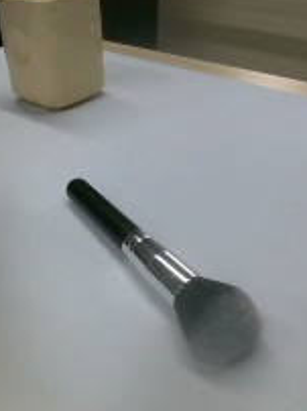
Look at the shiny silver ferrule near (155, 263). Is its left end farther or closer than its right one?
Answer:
farther
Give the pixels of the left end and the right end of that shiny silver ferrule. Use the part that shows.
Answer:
(127, 236) and (183, 290)
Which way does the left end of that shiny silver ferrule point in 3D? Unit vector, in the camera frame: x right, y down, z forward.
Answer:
x=-0.57, y=-0.45, z=0.69
